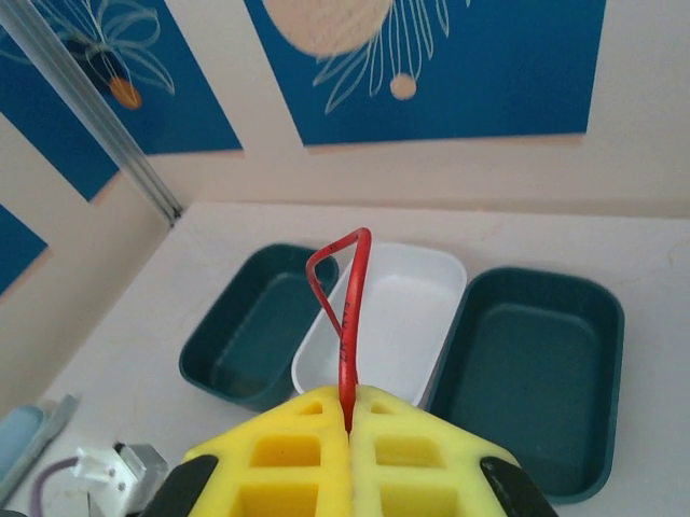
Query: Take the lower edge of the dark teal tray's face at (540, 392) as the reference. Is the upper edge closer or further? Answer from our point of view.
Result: further
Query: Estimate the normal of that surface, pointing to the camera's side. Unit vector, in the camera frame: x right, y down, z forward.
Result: [-0.28, -0.65, -0.71]
